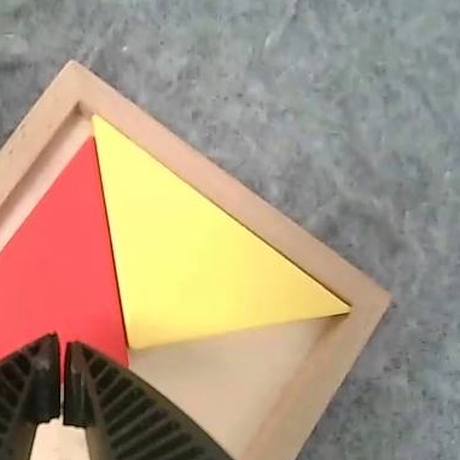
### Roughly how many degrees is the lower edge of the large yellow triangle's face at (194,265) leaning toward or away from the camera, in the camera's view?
5° toward.

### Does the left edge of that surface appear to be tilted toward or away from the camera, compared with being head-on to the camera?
Toward.

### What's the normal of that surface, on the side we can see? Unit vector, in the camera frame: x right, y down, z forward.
(0.38, -0.14, -0.91)

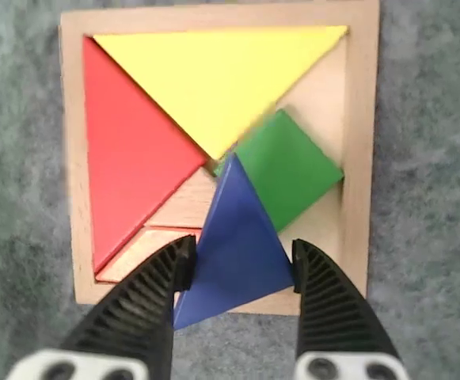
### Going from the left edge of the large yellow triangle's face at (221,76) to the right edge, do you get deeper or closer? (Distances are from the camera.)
Closer.

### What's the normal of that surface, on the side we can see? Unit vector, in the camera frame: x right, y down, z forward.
(-0.19, 0.11, -0.98)

